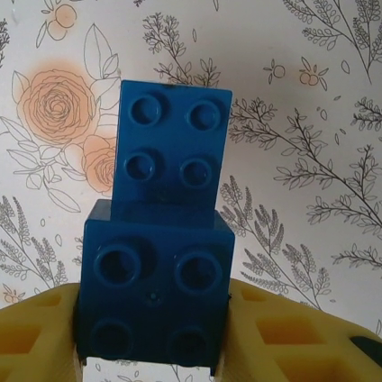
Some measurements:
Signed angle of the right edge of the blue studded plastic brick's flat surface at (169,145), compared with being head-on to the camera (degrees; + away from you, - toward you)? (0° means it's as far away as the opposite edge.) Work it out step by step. Normal (right, down, forward): x=0.10, y=0.22, z=-0.97
Result: 2
